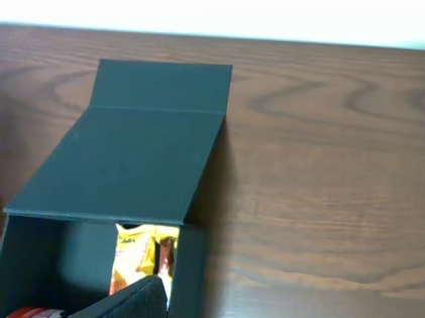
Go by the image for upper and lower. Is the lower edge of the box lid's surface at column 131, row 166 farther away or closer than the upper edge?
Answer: closer
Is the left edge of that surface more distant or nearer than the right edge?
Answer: more distant
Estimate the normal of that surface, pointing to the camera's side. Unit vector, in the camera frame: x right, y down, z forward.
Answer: [-0.22, -0.69, -0.69]
